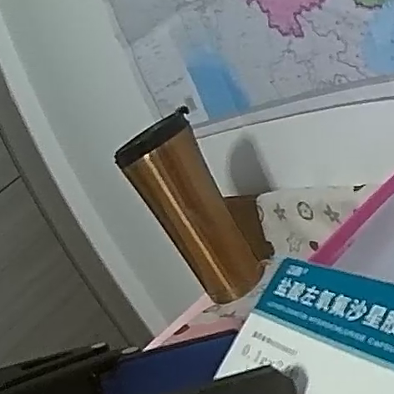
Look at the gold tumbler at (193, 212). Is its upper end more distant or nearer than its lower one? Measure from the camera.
Nearer
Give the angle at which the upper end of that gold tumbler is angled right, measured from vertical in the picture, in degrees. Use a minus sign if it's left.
-29
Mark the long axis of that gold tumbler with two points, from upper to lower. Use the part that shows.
(148, 127) and (242, 296)
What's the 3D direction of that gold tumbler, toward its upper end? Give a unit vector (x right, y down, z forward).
x=-0.48, y=-0.84, z=-0.26
